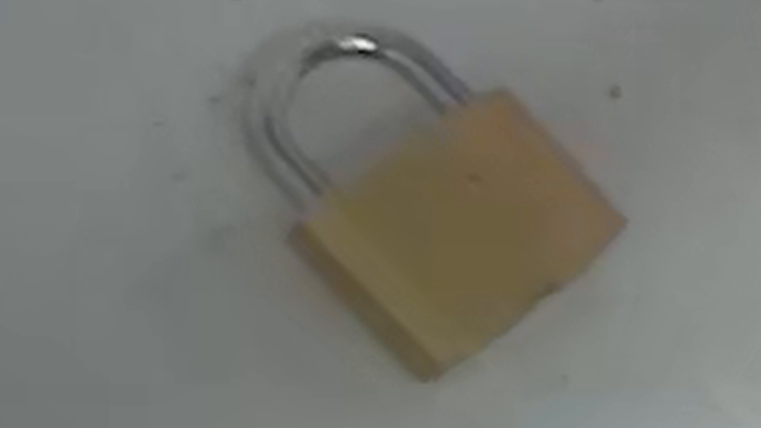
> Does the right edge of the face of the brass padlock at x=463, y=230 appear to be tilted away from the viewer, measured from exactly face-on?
Yes.
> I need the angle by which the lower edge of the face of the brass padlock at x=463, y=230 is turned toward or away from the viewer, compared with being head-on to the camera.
12 deg toward the viewer.
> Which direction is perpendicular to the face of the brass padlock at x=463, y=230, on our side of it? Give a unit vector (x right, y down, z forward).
[0.15, -0.22, -0.96]
